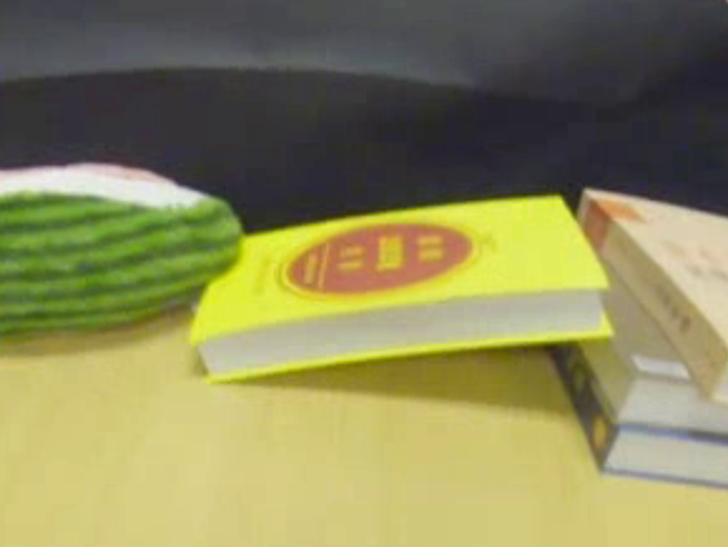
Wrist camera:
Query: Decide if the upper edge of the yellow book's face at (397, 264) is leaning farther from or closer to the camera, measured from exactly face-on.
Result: farther
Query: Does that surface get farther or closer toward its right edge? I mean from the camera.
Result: closer
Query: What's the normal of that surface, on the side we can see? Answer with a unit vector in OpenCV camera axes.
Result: [-0.28, -0.84, -0.47]
